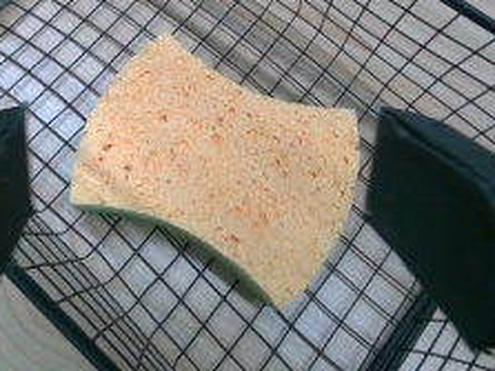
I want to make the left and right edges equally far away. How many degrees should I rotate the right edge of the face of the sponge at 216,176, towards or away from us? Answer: turn it towards us by 5 degrees
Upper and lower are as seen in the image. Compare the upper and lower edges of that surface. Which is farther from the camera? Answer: upper
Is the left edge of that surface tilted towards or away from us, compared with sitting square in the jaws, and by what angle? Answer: away by 2 degrees
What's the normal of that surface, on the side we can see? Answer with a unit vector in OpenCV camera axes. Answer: x=0.15, y=-0.21, z=-0.97
